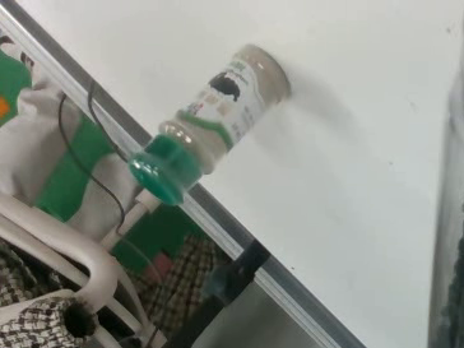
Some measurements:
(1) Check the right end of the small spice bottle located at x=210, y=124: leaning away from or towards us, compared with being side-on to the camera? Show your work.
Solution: Ends: right x=275, y=60; left x=146, y=189
Axis, left to right (right, down, forward): [0.63, -0.68, 0.38]
Result: Away.
